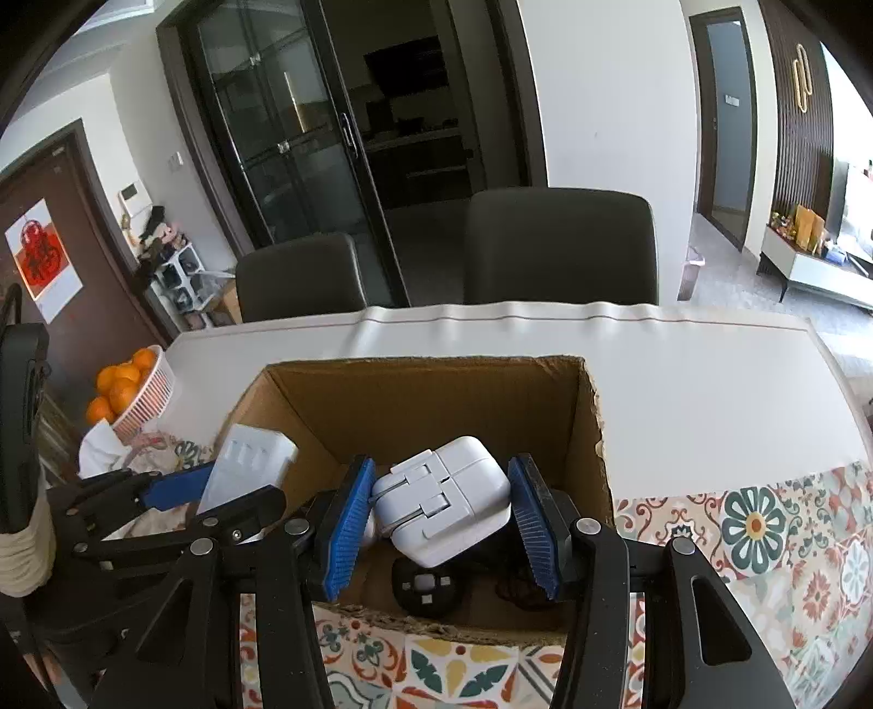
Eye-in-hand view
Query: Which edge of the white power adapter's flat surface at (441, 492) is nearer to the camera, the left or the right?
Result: Right.
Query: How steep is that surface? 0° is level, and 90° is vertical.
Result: 8°.
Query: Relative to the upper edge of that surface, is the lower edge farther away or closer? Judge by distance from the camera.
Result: Closer.
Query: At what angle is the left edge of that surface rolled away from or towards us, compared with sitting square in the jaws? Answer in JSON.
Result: {"direction": "away", "degrees": 8}
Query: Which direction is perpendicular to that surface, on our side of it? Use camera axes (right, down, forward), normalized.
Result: x=-0.15, y=-0.65, z=-0.75
